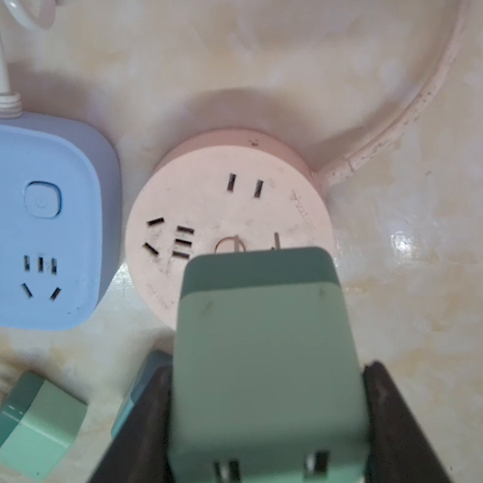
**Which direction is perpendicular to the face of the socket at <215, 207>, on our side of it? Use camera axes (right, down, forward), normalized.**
x=-0.05, y=0.47, z=-0.88

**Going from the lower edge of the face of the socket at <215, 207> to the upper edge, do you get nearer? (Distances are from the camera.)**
yes

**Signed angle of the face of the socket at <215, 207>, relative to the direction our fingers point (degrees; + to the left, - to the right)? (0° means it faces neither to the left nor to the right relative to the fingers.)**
0

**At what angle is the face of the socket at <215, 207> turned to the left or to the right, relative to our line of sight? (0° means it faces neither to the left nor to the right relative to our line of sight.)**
left by 7 degrees

